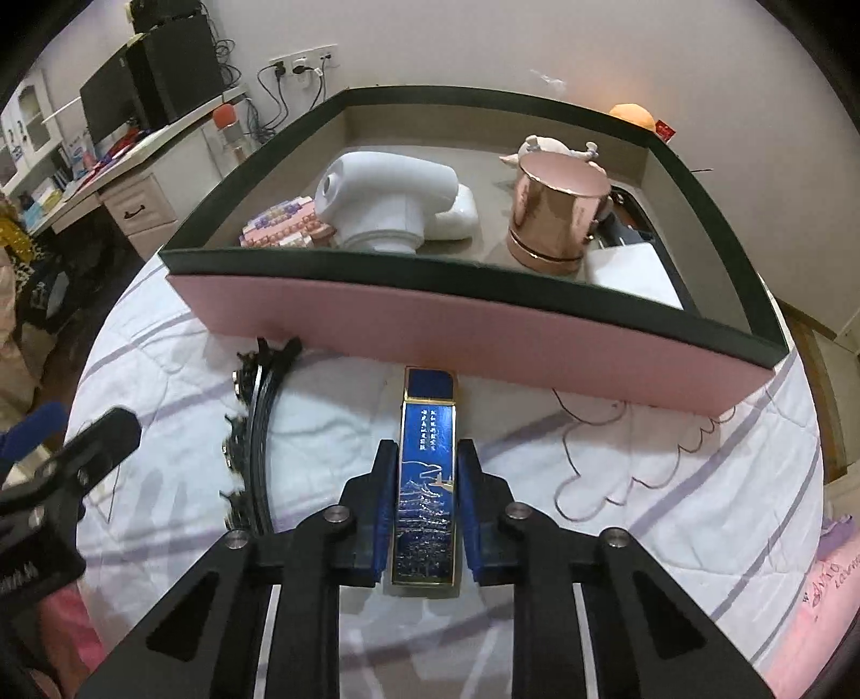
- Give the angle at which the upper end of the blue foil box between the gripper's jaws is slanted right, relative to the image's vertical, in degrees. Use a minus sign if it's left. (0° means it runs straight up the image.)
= 3
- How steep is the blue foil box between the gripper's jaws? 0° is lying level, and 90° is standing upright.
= 2°.
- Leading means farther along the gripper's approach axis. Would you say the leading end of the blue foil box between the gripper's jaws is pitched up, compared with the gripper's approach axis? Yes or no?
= Yes.
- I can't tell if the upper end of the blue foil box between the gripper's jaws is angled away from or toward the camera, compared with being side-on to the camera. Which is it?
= Away from the camera.
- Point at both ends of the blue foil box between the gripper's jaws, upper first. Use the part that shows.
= [430, 368] and [419, 586]
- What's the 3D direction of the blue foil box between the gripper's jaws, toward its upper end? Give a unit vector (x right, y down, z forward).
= [0.04, -0.84, 0.55]
